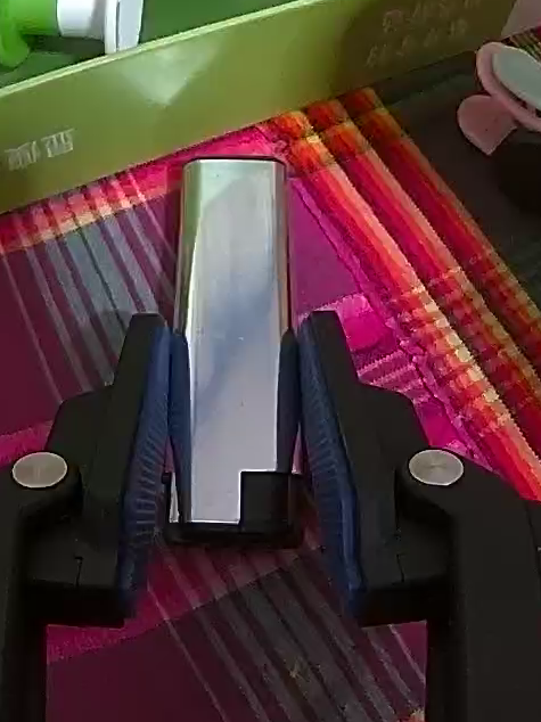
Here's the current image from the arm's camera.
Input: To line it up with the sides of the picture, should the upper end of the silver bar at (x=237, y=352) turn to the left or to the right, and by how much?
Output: turn it 2° right
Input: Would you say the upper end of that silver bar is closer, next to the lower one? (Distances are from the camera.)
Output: no
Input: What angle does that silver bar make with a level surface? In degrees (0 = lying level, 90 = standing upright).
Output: 0°
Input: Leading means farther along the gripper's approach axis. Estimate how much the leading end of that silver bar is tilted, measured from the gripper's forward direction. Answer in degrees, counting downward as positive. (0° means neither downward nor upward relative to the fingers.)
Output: -37
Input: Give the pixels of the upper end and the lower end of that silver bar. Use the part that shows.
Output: (x=229, y=158) and (x=244, y=546)
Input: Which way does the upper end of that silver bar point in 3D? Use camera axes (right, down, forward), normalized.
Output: (-0.06, -0.94, 0.35)
